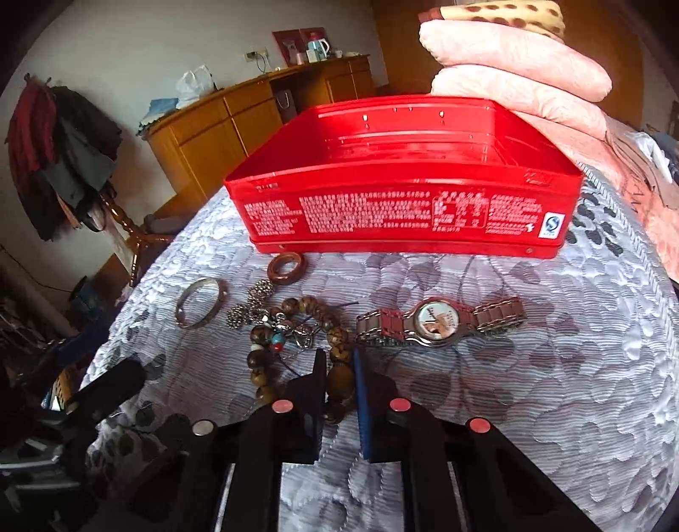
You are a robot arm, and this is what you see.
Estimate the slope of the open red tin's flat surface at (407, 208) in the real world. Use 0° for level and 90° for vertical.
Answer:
89°
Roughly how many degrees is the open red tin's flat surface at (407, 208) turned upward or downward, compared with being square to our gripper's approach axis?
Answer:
down by 37°
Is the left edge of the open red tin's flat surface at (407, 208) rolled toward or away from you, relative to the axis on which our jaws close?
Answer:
away
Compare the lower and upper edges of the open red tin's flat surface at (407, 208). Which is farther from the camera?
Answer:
lower
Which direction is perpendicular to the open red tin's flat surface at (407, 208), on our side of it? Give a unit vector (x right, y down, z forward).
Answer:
[-0.21, 0.72, -0.66]
